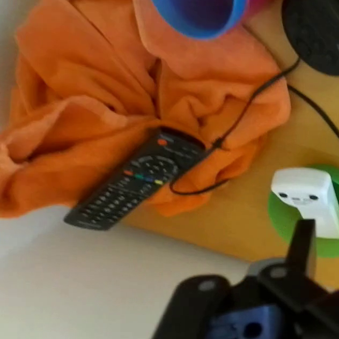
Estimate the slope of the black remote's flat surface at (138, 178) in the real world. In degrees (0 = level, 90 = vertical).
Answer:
37 degrees
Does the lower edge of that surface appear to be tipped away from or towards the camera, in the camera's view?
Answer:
away
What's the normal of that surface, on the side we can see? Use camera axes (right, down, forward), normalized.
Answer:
(-0.05, 0.81, -0.58)
